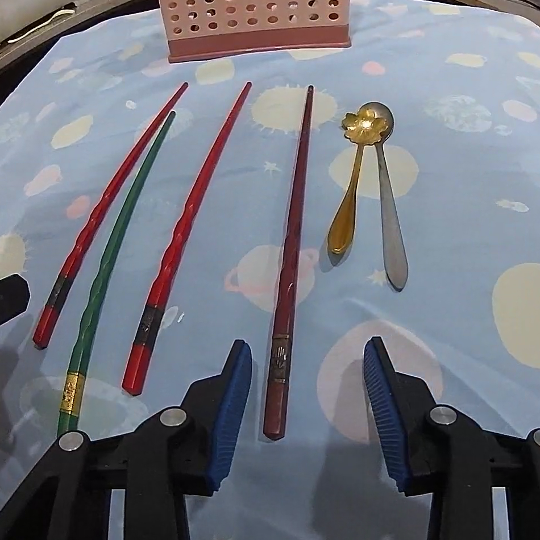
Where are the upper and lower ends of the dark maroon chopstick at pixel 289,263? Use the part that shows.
311,85 and 272,441
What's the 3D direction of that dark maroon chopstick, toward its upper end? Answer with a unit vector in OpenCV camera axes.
(0.12, -0.83, 0.55)
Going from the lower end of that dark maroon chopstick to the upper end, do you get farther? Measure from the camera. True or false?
True
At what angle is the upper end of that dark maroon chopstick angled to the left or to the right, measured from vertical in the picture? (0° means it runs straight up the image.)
6° right
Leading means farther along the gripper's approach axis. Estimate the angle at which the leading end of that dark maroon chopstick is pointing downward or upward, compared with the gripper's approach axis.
40° up
